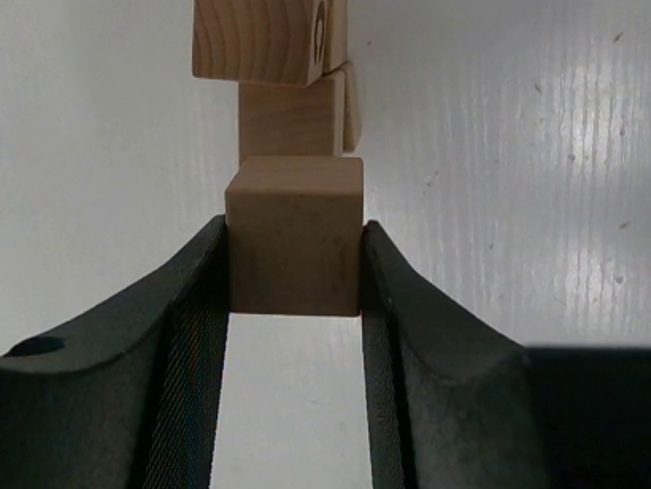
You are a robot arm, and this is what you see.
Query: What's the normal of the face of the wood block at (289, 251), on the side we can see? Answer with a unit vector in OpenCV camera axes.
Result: (-0.07, 0.35, -0.94)
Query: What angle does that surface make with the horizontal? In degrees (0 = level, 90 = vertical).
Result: 4 degrees
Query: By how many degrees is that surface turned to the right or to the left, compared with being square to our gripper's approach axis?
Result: 5 degrees to the left
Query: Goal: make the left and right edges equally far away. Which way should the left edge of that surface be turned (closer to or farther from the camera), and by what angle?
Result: turn it 8 degrees closer to the camera
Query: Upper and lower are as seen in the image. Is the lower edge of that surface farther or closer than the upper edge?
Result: farther
